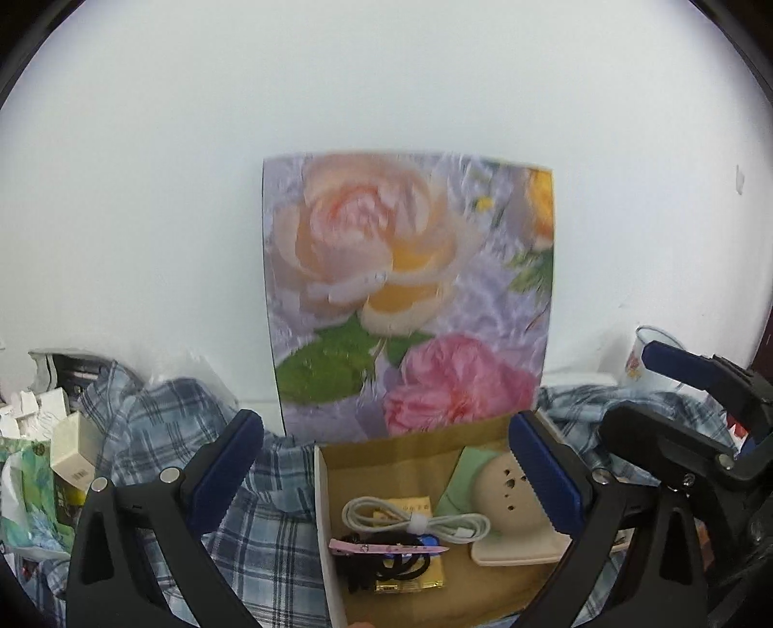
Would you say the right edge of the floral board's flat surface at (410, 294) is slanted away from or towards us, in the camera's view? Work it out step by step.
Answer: Normal (right, down, forward): (0.09, 0.20, -0.98)
Result: away from us
